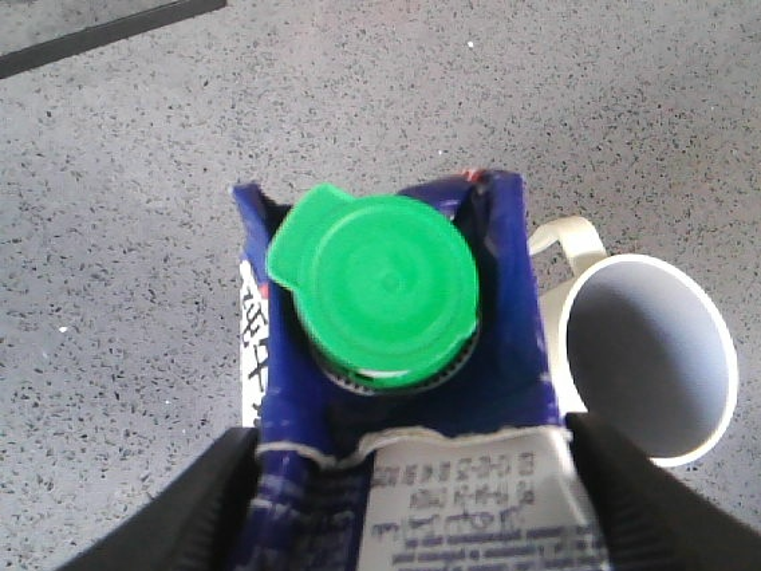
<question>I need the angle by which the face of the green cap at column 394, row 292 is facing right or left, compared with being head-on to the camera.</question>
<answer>2° right</answer>
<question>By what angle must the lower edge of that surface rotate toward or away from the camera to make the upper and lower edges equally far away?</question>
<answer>turn it 7° away from the camera</answer>
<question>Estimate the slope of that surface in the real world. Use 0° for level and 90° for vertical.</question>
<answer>14°</answer>
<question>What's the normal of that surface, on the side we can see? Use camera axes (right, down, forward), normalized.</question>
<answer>x=0.01, y=-0.14, z=-0.99</answer>
